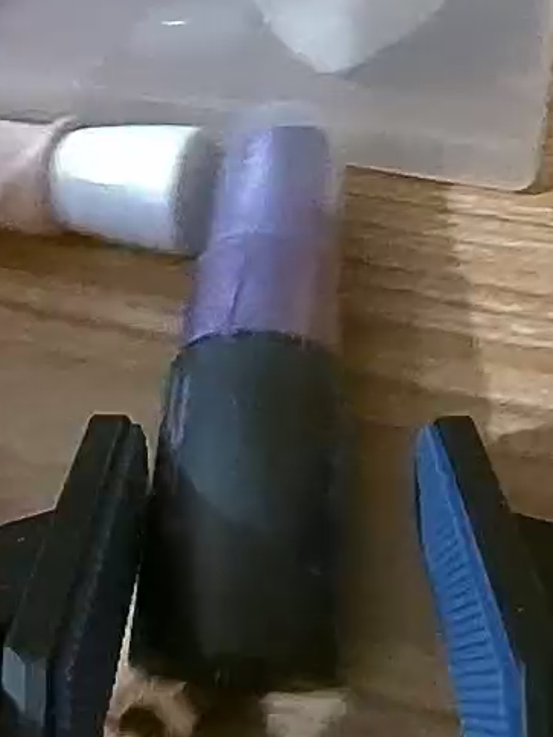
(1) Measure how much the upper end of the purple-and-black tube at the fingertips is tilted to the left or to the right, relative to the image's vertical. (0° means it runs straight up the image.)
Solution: 5 deg to the right
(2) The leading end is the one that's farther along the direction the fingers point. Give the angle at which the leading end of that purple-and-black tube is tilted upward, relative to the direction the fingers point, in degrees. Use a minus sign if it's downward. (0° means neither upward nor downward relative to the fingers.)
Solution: 37
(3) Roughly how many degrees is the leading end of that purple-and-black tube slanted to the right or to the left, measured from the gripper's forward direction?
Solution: 5 deg to the right
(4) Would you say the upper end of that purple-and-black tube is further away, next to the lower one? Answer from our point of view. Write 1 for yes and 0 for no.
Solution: 1
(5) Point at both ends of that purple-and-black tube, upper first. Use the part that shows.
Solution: x=284, y=122 and x=232, y=690
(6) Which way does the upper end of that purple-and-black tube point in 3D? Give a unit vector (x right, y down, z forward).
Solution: [0.07, -0.87, 0.49]
